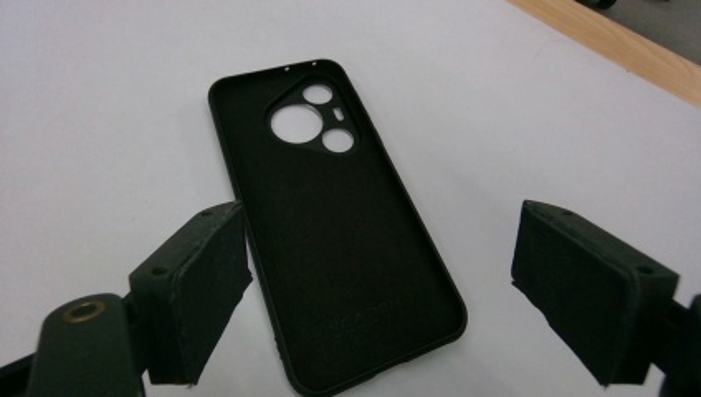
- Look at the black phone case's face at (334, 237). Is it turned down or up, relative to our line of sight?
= up
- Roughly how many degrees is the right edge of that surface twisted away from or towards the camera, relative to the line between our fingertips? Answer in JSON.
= {"direction": "away", "degrees": 5}
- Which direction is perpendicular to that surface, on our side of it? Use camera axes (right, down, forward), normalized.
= x=0.11, y=-0.48, z=-0.87
